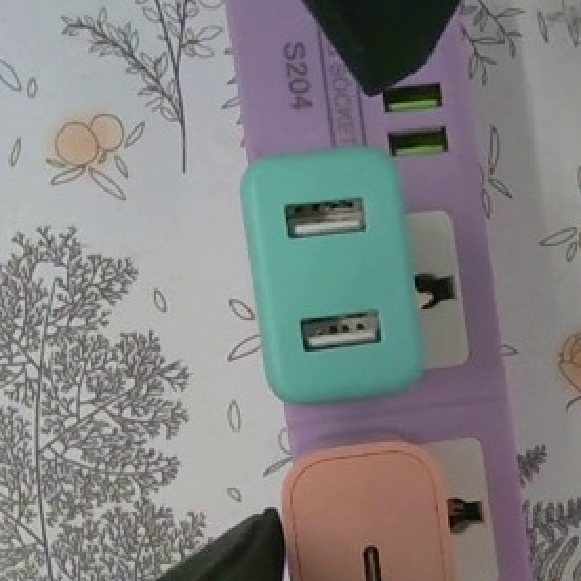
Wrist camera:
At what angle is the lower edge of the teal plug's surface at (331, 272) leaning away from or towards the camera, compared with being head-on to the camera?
Towards by 9 deg.
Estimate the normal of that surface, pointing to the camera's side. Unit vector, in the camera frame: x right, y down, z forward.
x=-0.04, y=-0.13, z=-0.99
